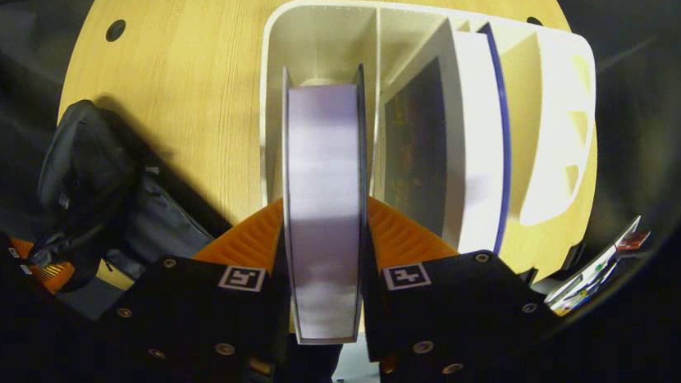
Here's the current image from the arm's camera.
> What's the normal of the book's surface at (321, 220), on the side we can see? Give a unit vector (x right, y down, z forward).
(0.05, 0.06, -1.00)
